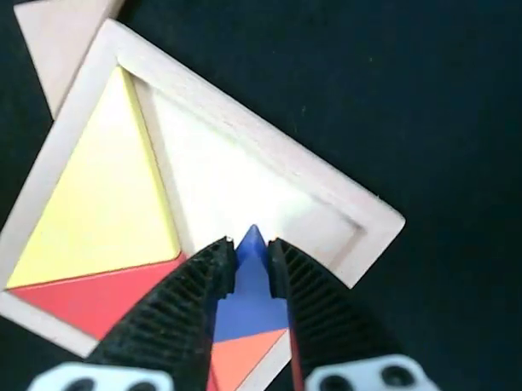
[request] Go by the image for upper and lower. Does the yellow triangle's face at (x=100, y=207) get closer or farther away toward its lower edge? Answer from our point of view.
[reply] farther away
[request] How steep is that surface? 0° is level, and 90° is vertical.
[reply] 1 degree
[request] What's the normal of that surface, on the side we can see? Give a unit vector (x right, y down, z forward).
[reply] (0.03, 0.30, -0.95)
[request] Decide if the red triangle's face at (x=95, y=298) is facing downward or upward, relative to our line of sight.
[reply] down
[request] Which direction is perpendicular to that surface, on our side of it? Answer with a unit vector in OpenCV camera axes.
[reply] (0.01, 0.31, -0.95)
